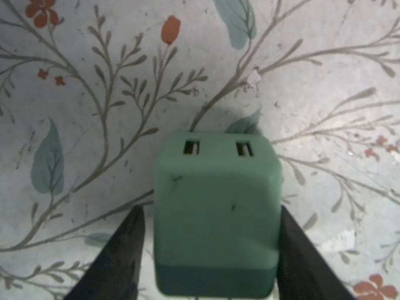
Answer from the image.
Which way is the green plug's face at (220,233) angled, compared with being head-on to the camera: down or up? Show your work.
Normal (right, down, forward): (-0.07, 0.40, -0.92)
Result: down

